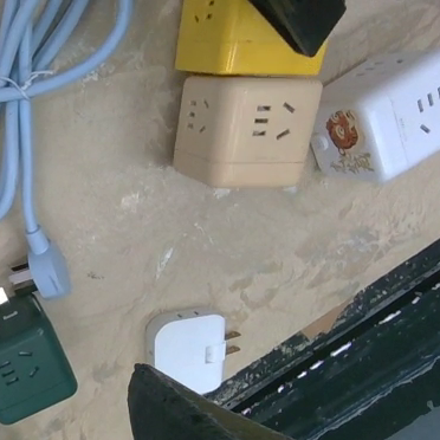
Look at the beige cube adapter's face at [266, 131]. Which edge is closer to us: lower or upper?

The upper edge

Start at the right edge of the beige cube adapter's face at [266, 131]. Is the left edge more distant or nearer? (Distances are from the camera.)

Nearer

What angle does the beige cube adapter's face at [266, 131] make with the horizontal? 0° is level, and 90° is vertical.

5 degrees

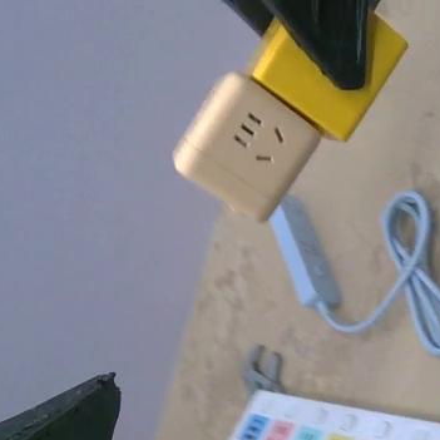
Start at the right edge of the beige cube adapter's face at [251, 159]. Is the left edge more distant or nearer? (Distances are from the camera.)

Nearer

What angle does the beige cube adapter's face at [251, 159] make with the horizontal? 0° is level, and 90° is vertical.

72 degrees

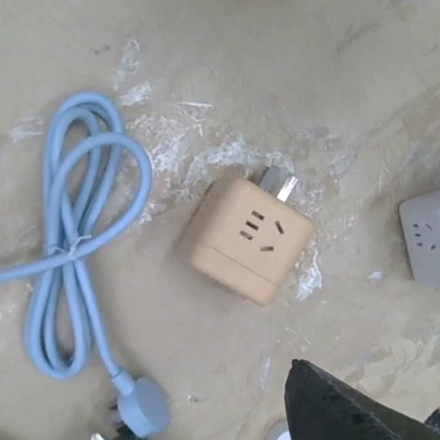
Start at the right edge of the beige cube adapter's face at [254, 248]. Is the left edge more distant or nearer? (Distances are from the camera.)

Nearer

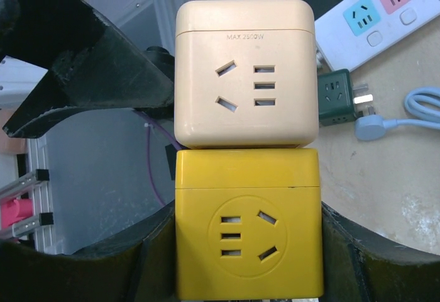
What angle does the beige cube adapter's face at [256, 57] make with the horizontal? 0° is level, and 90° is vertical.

26 degrees

